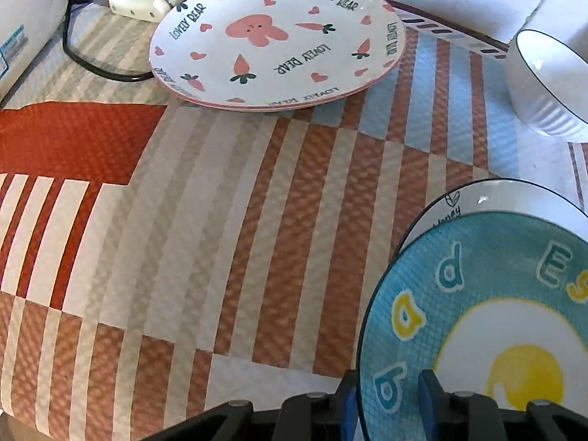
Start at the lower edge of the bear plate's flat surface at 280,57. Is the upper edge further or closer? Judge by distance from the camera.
further
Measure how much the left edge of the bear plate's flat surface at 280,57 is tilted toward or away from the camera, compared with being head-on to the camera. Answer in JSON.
{"direction": "toward", "degrees": 1}
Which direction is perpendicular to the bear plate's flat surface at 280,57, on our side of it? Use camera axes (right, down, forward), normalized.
(0.02, -0.42, -0.91)
